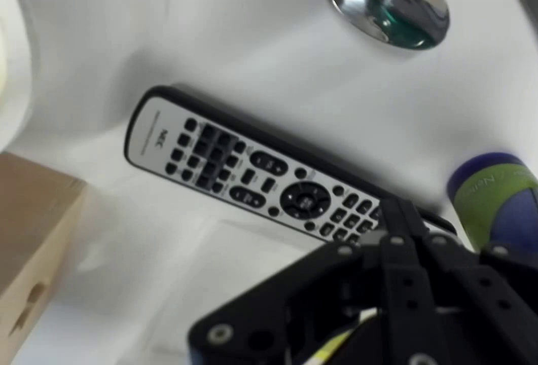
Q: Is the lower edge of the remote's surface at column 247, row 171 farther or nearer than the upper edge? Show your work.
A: Normal (right, down, forward): [-0.05, 0.58, -0.81]
Result: Farther.
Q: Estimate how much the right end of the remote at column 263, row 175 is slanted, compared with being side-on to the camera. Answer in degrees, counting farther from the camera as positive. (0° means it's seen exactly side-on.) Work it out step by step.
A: Ends: right column 381, row 226; left column 131, row 118
Axis, left to right (right, down, forward): [0.90, 0.39, 0.22]
Result: 13
